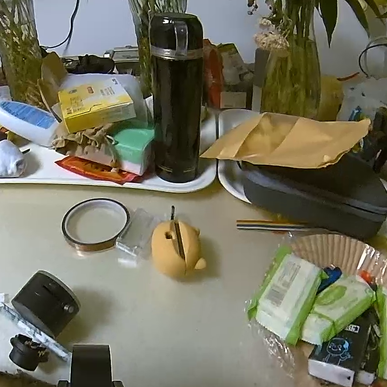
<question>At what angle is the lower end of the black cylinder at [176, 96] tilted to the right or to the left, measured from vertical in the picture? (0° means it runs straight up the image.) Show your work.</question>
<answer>Ends: lower [172, 182]; upper [176, 13]
Result: 1° left</answer>
